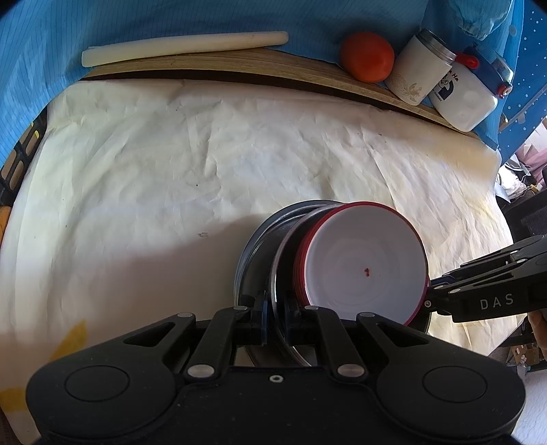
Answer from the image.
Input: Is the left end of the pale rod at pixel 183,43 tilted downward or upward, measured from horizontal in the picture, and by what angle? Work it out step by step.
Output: Ends: left 81,64; right 287,44
Result: 6° down.
